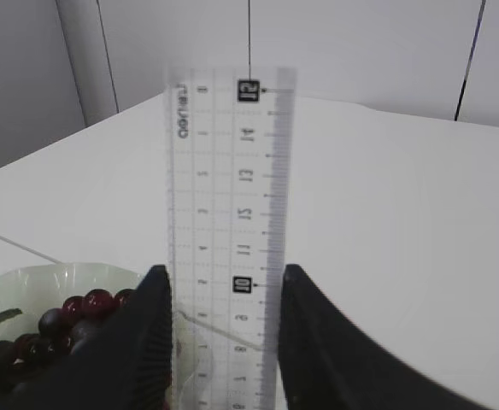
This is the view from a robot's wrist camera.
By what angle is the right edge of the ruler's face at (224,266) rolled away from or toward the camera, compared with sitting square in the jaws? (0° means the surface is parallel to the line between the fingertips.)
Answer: 6 deg toward.
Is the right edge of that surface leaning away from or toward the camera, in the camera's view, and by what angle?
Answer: 6 deg toward.
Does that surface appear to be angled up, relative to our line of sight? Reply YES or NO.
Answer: NO
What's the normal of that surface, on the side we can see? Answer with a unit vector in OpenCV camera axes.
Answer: (-0.03, 0.32, -0.95)
